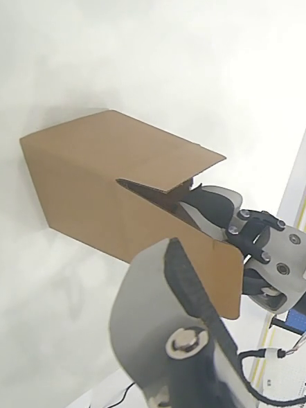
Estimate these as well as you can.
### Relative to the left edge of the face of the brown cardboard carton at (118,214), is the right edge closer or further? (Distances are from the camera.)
Closer

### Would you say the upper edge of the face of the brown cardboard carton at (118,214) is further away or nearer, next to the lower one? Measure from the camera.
Nearer

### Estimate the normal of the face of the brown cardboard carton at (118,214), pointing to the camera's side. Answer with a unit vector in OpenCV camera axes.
(-0.62, 0.50, -0.61)

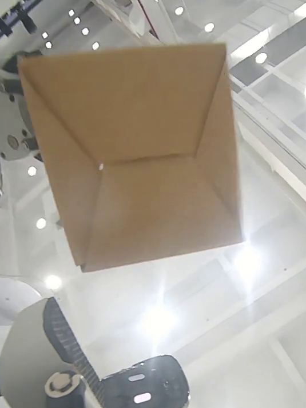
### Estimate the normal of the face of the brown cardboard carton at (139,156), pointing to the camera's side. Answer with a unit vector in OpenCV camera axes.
(0.03, 0.00, -1.00)

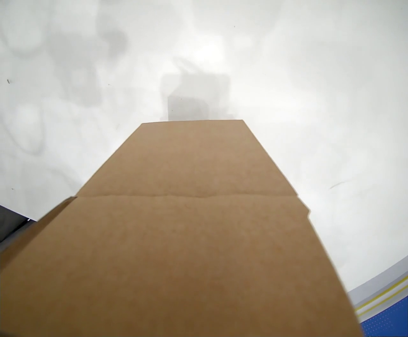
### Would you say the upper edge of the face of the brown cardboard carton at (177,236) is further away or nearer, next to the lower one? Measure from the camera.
Further away

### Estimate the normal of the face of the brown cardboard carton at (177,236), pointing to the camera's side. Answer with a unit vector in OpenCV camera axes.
(0.01, -0.84, -0.55)

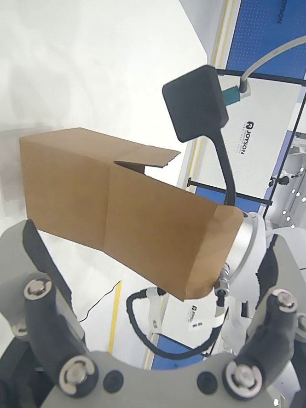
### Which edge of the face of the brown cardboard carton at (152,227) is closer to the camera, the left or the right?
Right

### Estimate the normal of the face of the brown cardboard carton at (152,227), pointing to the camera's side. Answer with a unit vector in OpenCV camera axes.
(-0.52, 0.24, -0.82)

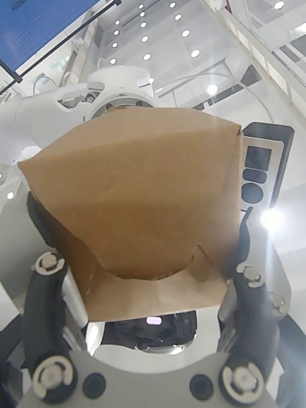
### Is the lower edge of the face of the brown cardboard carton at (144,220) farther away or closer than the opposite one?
Farther away

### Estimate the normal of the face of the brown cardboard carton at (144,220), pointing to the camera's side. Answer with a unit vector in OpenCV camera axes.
(0.07, 0.40, -0.91)

